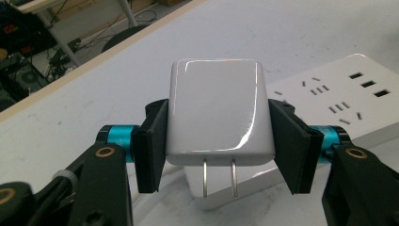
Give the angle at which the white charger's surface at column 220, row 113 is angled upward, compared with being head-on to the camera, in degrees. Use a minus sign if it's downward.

25

